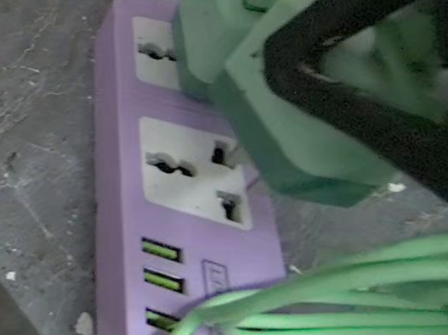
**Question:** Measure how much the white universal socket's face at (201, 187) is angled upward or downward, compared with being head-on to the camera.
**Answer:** upward by 28 deg

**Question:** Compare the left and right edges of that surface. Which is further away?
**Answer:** the right edge

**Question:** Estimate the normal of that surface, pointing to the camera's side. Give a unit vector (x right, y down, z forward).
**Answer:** (0.41, -0.46, -0.79)

